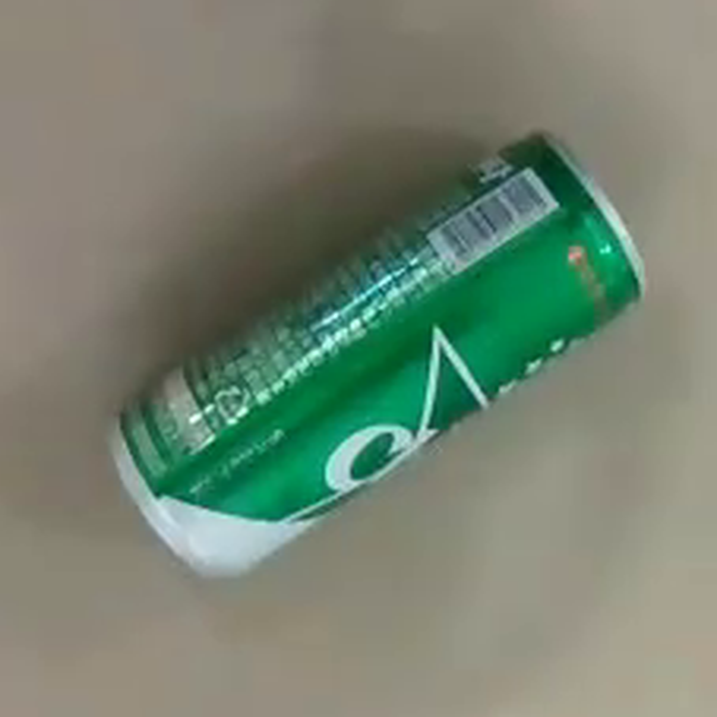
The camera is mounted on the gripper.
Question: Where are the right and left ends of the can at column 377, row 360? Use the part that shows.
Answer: column 610, row 203 and column 147, row 523

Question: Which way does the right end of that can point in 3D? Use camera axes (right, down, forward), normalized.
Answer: x=0.82, y=-0.57, z=-0.05

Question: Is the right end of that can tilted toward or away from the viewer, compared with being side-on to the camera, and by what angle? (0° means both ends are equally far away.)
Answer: 2 deg toward

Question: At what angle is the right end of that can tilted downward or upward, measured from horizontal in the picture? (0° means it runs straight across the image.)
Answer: 35 deg up

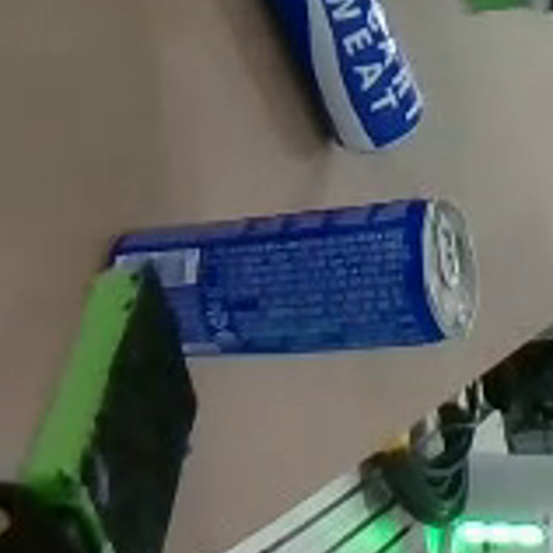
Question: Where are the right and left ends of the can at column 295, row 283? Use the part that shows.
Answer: column 475, row 273 and column 114, row 287

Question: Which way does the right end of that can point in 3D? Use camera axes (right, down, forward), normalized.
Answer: x=0.90, y=-0.04, z=-0.43

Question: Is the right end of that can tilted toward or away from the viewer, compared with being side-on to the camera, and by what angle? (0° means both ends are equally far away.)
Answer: 25 deg toward

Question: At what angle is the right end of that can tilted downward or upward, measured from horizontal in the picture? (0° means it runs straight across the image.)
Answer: 2 deg up

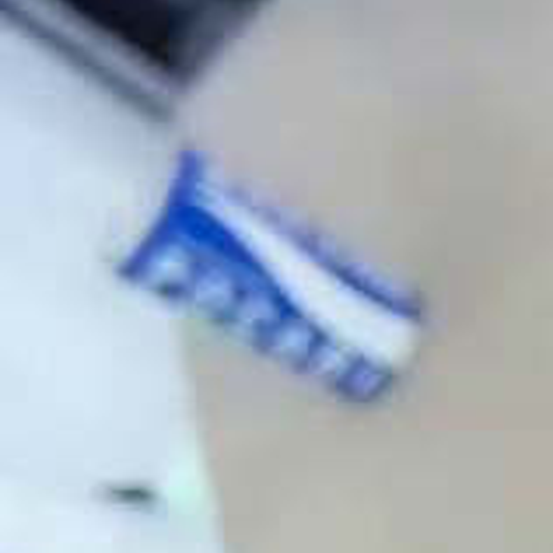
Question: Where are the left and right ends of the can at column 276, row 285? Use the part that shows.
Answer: column 146, row 205 and column 406, row 365

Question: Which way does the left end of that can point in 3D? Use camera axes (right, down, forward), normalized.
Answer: x=-0.77, y=-0.48, z=-0.42

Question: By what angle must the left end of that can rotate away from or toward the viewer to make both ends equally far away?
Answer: turn it 26 deg away from the viewer

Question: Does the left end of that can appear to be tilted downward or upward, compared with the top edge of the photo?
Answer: up

